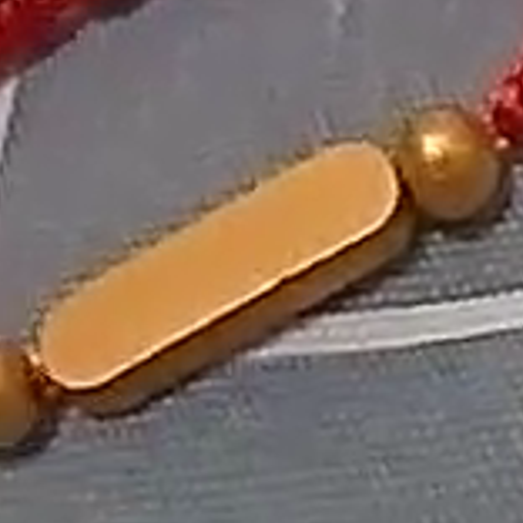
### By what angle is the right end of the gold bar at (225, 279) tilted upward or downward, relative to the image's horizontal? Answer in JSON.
{"direction": "up", "degrees": 29}

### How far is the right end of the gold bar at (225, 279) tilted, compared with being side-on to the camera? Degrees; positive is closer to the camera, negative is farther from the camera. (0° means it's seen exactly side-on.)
5

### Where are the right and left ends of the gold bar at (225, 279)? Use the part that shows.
(405, 181) and (47, 380)

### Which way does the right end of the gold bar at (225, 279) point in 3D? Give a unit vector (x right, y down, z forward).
x=0.88, y=-0.47, z=-0.06

